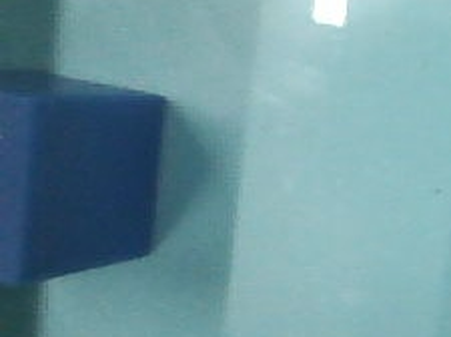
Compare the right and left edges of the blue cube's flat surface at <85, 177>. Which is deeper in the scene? The right edge
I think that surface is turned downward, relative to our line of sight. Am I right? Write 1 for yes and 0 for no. 1
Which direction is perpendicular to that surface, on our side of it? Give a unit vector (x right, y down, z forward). (0.83, 0.15, -0.53)
